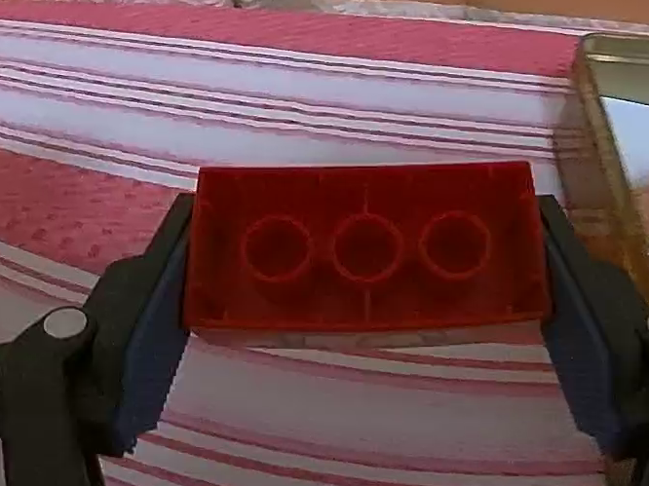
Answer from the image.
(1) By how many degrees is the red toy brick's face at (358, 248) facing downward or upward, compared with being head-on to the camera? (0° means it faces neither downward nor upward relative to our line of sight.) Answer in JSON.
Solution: {"direction": "up", "degrees": 18}
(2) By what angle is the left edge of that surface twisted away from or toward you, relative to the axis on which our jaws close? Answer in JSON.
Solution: {"direction": "none", "degrees": 0}
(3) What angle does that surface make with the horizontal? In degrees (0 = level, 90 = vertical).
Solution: 23 degrees.
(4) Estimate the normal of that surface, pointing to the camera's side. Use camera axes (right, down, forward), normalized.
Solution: x=-0.06, y=-0.32, z=-0.95
